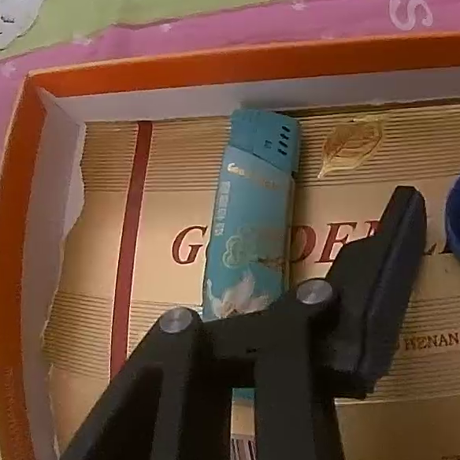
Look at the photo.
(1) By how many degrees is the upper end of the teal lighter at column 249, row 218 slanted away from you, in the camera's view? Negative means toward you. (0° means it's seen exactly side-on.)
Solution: 19
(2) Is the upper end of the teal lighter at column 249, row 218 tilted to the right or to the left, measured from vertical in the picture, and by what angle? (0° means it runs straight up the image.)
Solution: 7° right
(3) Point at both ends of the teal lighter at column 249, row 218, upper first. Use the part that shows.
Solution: column 268, row 110 and column 240, row 326
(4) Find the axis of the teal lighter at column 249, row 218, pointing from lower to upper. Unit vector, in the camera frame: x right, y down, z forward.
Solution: (0.17, -0.95, 0.27)
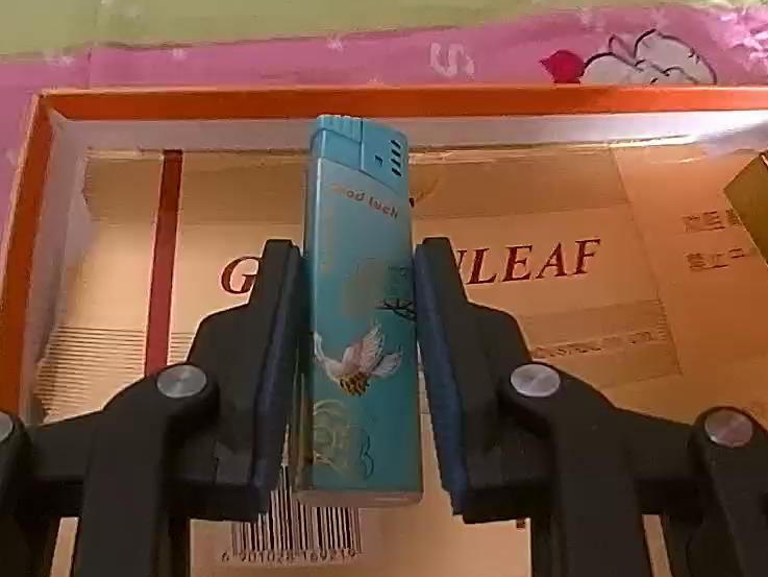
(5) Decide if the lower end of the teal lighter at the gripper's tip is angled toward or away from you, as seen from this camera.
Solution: toward
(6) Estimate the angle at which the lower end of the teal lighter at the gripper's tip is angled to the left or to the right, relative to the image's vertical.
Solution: 1° left
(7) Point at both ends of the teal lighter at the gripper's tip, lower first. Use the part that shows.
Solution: column 354, row 503 and column 363, row 116
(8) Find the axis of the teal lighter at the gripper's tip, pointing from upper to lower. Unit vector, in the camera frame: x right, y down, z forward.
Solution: (0.00, 0.92, -0.40)
